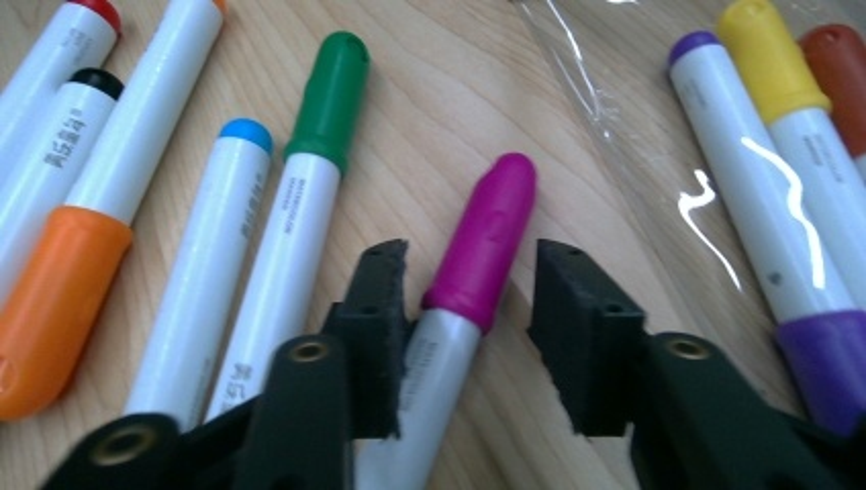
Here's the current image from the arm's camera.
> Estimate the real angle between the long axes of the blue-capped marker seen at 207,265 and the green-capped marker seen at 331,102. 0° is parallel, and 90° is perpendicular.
2 degrees
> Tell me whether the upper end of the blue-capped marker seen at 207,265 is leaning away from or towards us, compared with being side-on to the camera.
away
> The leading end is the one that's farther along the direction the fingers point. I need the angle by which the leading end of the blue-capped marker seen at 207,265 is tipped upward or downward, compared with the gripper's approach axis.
49 degrees up
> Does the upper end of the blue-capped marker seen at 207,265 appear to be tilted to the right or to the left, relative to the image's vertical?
right
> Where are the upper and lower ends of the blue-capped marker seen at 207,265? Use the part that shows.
252,121 and 157,427
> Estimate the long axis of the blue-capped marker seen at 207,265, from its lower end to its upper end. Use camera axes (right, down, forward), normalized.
(0.09, -0.91, 0.40)
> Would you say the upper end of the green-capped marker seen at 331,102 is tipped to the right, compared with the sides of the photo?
yes
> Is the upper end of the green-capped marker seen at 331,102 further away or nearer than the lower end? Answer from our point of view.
further away
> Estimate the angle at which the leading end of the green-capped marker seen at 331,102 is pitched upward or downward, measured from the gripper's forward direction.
46 degrees up
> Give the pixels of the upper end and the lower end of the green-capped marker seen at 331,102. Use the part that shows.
349,33 and 314,167
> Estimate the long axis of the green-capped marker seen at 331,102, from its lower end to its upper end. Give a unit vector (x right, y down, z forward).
(0.10, -0.90, 0.43)
